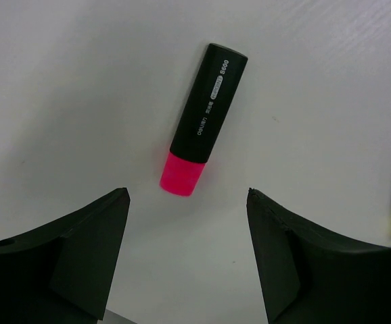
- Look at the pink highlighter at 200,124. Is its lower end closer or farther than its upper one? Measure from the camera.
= farther
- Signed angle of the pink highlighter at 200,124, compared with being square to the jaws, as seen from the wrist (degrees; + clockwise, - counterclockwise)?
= 22
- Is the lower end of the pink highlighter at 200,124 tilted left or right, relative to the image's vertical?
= left
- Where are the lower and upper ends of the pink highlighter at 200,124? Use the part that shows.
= 173,193 and 230,49
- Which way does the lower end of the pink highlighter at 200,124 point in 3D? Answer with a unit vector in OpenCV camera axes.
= (-0.34, 0.82, 0.45)
